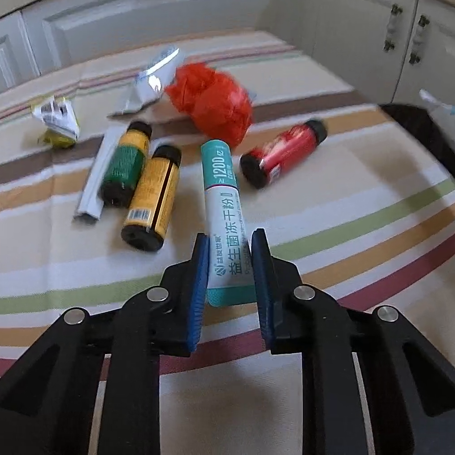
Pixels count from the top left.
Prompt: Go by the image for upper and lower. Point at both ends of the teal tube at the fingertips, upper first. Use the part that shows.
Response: (216, 139) and (234, 305)

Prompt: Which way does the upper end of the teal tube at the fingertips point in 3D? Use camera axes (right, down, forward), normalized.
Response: x=-0.09, y=-0.87, z=0.49

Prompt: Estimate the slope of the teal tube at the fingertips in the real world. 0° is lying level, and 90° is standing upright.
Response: 3°

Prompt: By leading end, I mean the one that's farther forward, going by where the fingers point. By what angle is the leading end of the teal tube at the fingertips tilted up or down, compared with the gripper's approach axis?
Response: up by 34°

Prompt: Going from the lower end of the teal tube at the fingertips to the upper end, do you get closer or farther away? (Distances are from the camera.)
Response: farther away

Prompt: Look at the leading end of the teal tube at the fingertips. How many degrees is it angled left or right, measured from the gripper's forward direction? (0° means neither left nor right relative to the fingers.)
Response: left by 7°

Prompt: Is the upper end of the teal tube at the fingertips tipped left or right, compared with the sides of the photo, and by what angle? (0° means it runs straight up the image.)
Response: left by 6°

